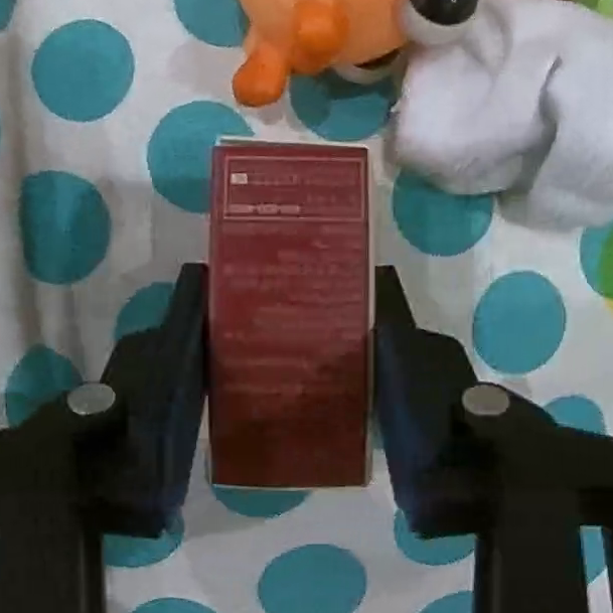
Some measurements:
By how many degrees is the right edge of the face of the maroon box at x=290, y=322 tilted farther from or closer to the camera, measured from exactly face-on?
0 deg
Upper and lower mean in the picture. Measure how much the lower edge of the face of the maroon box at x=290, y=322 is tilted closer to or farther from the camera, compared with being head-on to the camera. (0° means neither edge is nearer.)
Farther by 5 deg
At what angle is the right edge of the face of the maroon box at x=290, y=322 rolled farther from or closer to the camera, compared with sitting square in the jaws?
Closer by 2 deg
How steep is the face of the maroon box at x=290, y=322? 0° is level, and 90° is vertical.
6 deg
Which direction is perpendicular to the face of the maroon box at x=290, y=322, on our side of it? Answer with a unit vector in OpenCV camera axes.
[0.02, 0.06, -1.00]
